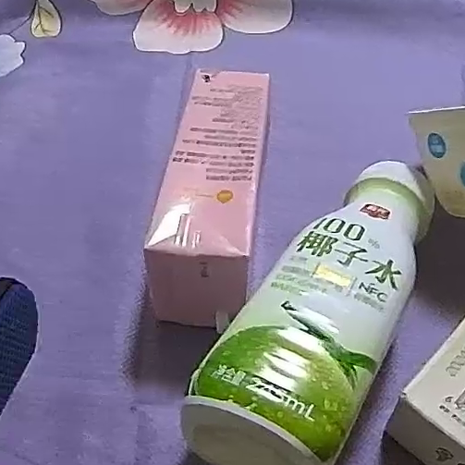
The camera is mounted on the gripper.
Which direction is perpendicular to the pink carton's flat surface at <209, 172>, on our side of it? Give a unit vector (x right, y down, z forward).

x=0.01, y=-0.65, z=-0.76

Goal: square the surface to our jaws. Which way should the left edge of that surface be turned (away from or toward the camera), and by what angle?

Turn it away from the camera by 1 degree

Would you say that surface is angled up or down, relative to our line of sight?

Up

